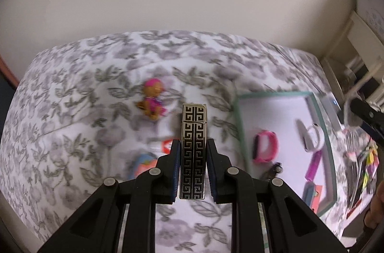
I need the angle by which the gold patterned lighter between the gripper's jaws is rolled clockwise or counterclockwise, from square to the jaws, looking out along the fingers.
clockwise by 2°
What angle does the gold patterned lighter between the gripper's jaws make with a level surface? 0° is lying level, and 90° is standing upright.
14°
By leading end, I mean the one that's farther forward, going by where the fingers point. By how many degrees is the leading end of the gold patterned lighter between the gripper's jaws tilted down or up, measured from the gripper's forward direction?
up by 62°
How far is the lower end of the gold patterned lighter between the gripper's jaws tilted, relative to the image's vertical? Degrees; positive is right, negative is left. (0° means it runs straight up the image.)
-2
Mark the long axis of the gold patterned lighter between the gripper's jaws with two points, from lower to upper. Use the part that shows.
[191, 199] and [195, 104]
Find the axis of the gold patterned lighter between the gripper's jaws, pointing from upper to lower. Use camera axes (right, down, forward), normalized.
x=-0.04, y=1.00, z=-0.09
